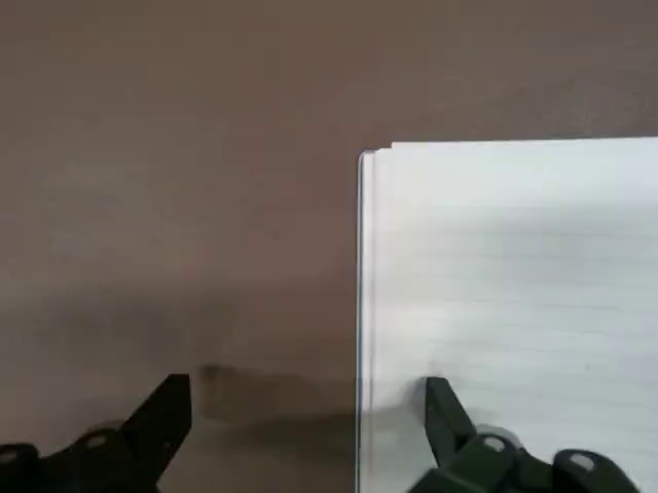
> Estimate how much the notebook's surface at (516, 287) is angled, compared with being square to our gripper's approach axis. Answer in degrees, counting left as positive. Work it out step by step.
Normal (right, down, forward): [-0.13, 0.03, -0.99]
Fingers: [0.02, -0.11, 0.99]
Result: 6
